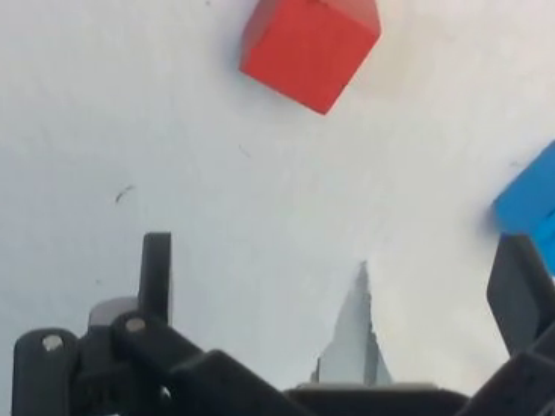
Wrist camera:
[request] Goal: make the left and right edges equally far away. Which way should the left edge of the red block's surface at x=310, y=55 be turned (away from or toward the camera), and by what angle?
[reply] 0 degrees
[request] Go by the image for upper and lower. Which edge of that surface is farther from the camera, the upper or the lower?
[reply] lower
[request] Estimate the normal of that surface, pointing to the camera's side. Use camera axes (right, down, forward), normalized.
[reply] (-0.02, 0.56, -0.83)
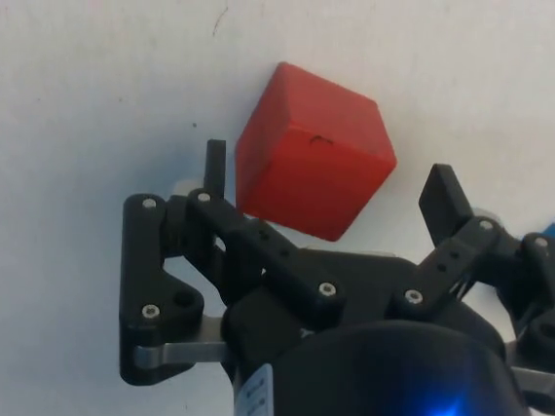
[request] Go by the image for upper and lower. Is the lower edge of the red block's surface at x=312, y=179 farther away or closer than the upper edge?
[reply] farther away
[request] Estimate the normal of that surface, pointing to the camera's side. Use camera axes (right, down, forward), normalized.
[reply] (0.07, 0.64, -0.76)
